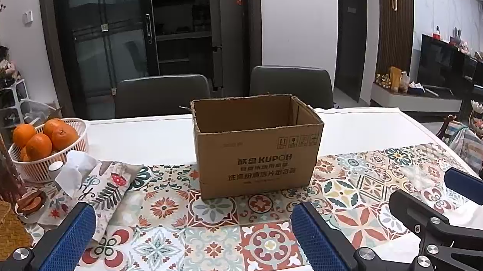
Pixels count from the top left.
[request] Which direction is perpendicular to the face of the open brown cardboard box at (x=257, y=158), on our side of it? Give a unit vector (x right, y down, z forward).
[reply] [0.22, 0.51, -0.83]
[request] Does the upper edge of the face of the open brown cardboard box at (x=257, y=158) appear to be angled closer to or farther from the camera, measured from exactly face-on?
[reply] Closer
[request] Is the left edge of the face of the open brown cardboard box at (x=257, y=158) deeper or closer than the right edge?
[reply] Closer
